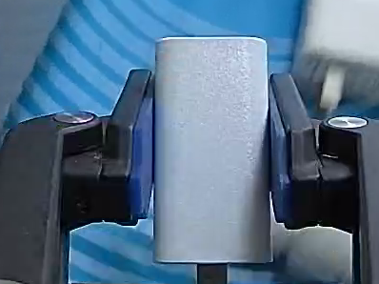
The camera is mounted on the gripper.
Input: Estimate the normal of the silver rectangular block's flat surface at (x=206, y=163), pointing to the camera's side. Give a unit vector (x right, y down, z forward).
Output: (-0.14, -0.25, -0.96)
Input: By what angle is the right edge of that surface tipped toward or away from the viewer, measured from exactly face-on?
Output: toward by 7°
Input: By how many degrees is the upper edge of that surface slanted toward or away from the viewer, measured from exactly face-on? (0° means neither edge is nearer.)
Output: away by 13°
